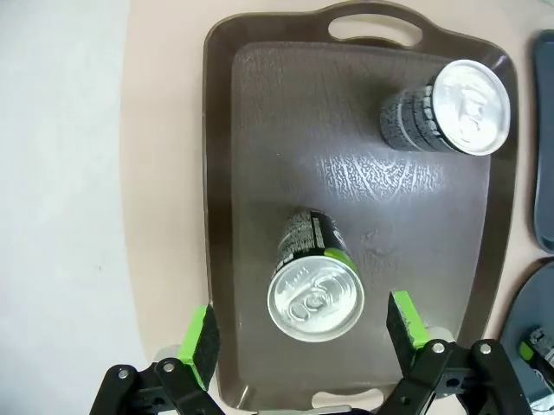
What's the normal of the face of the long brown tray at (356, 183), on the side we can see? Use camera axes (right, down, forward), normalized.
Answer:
[-0.04, 0.20, -0.98]
